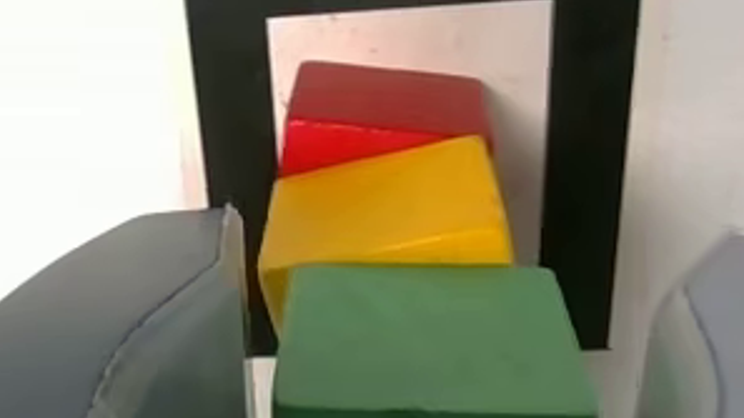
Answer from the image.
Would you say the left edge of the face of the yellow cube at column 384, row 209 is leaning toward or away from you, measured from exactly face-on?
away from me
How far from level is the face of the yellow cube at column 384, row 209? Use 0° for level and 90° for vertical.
87 deg
